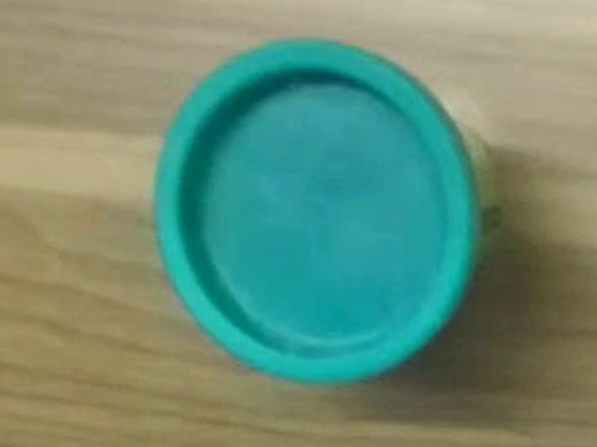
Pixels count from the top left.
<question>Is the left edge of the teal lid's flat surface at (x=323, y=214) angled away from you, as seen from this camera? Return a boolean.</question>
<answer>True</answer>
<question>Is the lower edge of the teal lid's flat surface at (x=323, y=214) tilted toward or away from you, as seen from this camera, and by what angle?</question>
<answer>Away from me by 3 degrees</answer>
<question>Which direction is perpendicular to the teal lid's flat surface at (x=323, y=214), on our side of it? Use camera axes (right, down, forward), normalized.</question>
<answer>x=-0.36, y=0.06, z=-0.93</answer>
